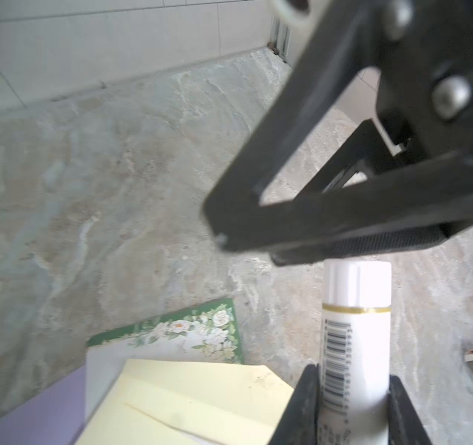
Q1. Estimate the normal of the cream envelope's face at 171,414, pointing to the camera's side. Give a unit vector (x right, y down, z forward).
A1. (0.02, -0.47, -0.88)

